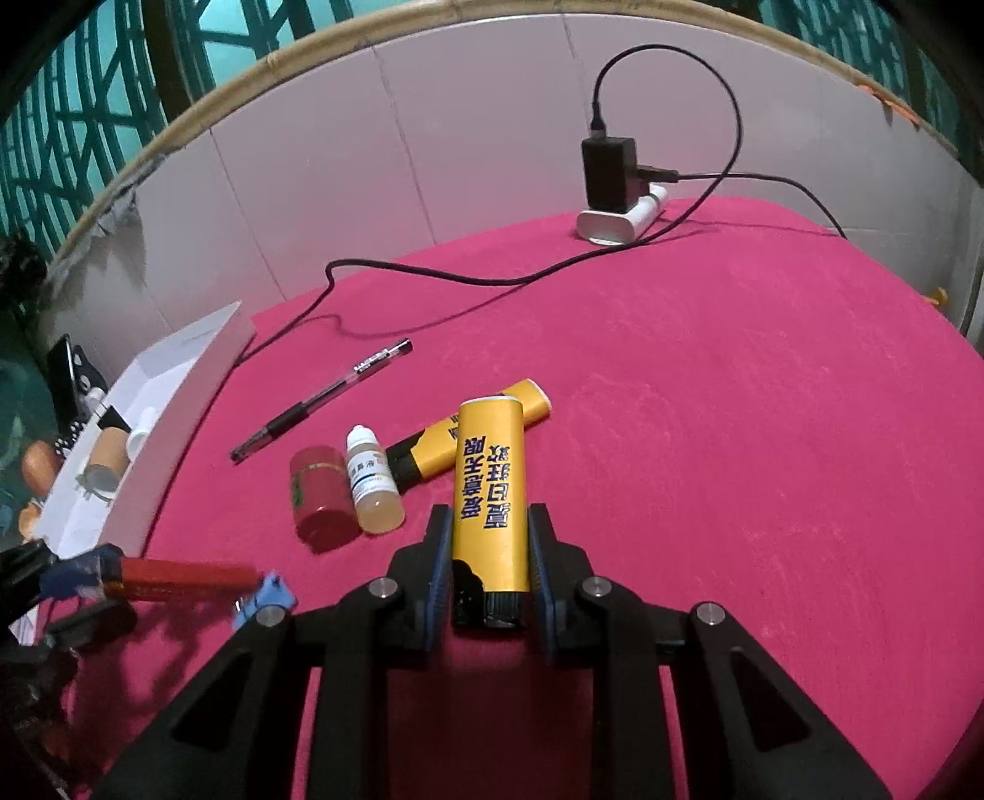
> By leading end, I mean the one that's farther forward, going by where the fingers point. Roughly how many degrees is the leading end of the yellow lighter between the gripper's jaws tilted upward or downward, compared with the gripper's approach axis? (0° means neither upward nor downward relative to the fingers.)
45 degrees upward
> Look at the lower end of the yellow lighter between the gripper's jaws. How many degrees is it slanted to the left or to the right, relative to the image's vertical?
1 degree to the left
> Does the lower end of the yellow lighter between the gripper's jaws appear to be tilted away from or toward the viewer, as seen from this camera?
toward the viewer
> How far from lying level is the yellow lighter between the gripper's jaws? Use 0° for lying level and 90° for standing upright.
12 degrees
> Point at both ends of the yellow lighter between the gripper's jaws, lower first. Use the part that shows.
column 487, row 629 and column 490, row 395
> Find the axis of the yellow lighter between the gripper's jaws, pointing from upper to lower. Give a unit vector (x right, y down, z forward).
x=-0.01, y=0.84, z=-0.54
